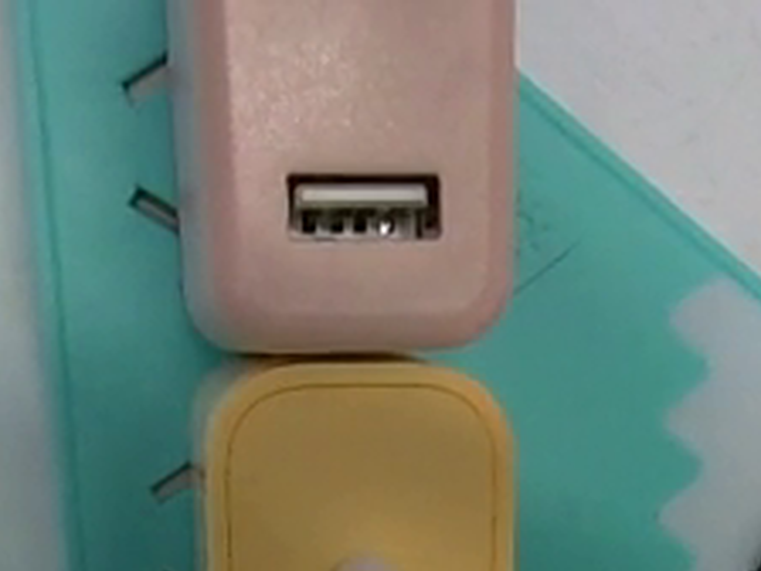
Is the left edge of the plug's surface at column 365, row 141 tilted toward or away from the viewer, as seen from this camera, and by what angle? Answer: 15 degrees toward the viewer.
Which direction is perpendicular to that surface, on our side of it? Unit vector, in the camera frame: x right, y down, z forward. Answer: x=0.27, y=-0.03, z=-0.96
